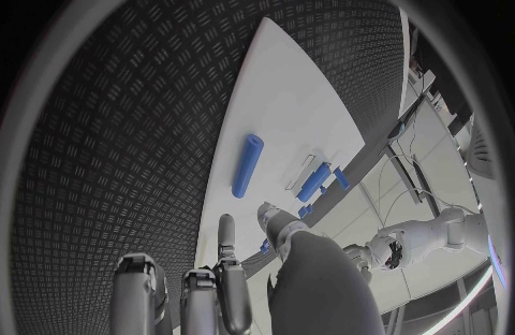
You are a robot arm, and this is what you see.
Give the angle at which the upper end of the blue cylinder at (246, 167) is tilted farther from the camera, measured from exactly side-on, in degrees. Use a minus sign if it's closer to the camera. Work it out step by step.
Ends: upper (257, 136); lower (236, 197)
Axis, lower to upper (right, down, forward): x=0.37, y=-0.75, z=-0.55
Result: -37
